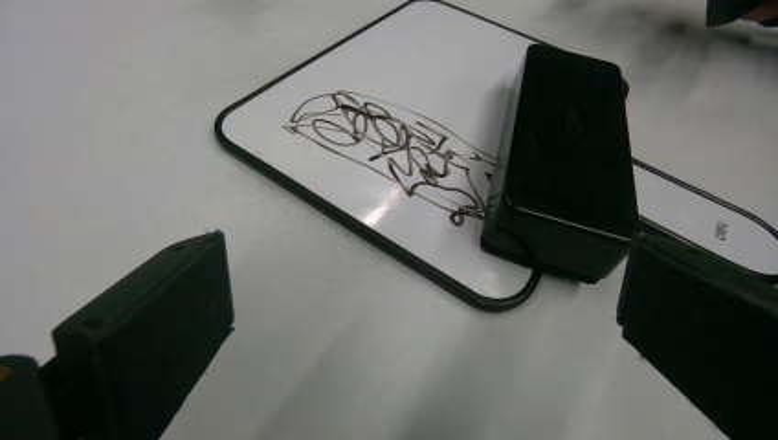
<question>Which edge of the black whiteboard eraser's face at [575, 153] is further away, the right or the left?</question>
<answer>right</answer>
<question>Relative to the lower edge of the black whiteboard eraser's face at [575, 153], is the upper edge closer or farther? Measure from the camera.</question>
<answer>farther</answer>
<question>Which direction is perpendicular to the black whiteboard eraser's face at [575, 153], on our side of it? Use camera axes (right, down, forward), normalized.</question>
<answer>x=0.12, y=-0.61, z=-0.78</answer>
